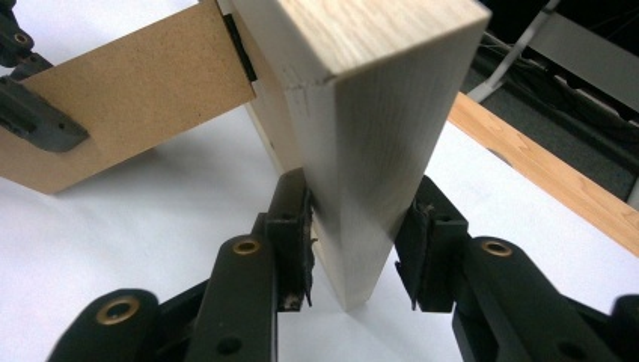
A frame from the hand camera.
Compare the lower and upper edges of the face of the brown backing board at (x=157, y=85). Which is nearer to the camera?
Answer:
Upper.
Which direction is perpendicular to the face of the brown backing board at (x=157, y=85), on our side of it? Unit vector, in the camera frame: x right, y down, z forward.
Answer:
[0.16, 0.47, -0.87]
